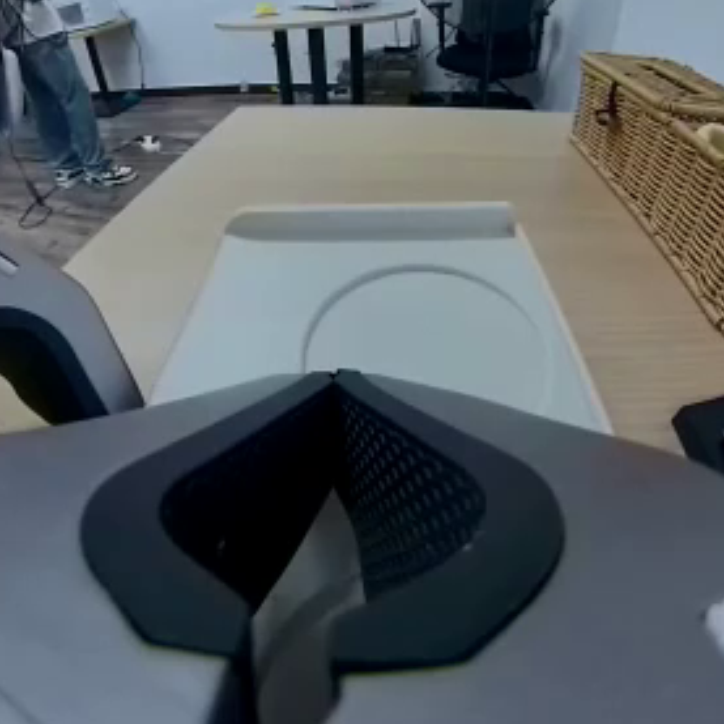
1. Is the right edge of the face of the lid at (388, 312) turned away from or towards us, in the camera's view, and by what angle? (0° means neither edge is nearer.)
1° towards us.
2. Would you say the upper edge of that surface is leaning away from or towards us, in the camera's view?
Away from us.
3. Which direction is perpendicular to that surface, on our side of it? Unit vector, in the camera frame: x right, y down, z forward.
(-0.05, -0.54, -0.84)
